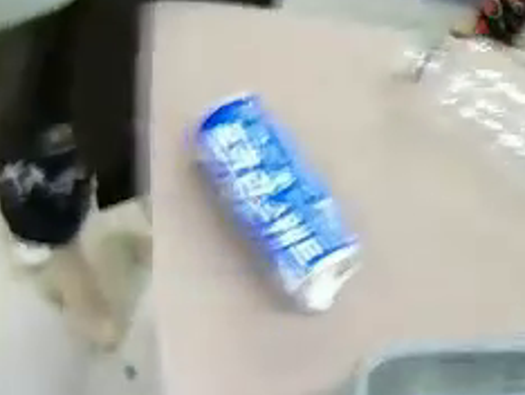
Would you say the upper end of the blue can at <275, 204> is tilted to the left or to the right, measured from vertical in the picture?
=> Left.
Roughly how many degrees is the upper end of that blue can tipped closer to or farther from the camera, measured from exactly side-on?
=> Farther by 22 degrees.
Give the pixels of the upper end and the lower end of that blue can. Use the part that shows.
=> <215, 106> and <339, 300>
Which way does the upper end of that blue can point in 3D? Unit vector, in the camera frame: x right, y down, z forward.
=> (-0.50, -0.77, 0.38)
